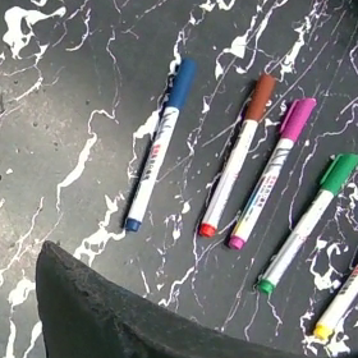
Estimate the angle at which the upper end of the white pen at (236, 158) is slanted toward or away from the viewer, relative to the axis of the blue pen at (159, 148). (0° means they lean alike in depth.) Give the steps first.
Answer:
Ends: upper (270, 74); lower (203, 236)
Axis, lower to upper (right, down, forward): (0.34, -0.87, 0.36)
Other ends: upper (190, 59); lower (129, 231)
Other axis, lower to upper: (0.28, -0.90, 0.33)
Result: away from the viewer by 2°
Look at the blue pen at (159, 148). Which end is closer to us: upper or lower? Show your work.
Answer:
Ends: lower (129, 231); upper (190, 59)
Axis, upper to lower (right, down, forward): (-0.28, 0.90, -0.33)
Result: the lower end
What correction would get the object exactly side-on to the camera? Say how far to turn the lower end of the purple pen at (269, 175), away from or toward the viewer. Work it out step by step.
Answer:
Ends: lower (235, 249); upper (306, 97)
Axis, upper to lower (right, down, forward): (-0.38, 0.83, -0.41)
Result: turn it away from the viewer by 28°
